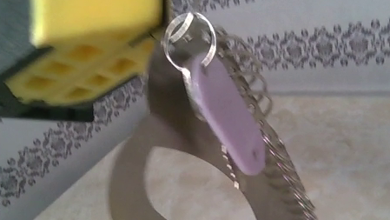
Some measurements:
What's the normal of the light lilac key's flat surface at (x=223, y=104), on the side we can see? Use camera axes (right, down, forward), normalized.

x=0.58, y=-0.29, z=-0.76

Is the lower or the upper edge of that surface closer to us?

Lower.

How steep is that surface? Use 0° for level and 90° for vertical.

73°.

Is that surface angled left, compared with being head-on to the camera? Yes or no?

No.

